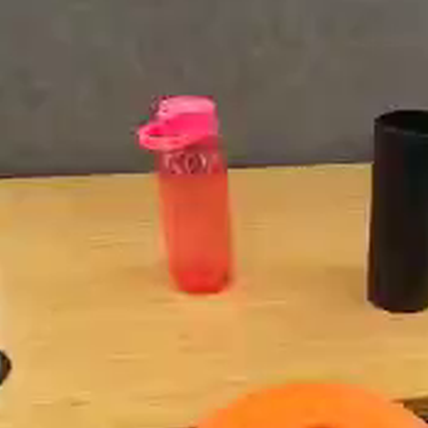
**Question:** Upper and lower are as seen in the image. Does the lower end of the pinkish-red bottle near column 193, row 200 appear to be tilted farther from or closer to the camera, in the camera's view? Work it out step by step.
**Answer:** Ends: lower column 205, row 292; upper column 179, row 96
Axis, upper to lower (right, down, forward): [0.08, 0.92, 0.37]
Result: Farther

